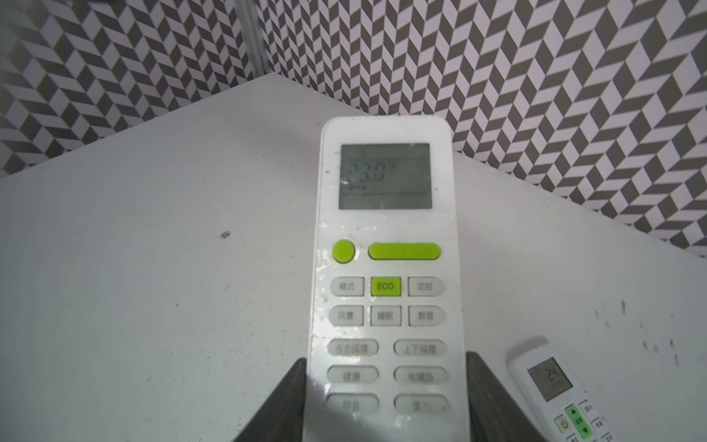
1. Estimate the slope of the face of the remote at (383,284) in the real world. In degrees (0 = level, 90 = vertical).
29 deg
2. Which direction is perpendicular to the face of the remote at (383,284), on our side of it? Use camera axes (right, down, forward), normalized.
(-0.13, -0.24, -0.96)
